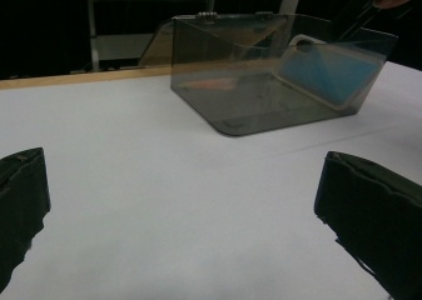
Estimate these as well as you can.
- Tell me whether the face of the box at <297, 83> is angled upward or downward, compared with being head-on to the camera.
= down
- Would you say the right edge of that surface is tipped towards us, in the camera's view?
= no
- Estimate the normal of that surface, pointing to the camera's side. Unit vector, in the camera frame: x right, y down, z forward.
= (0.49, 0.57, -0.66)
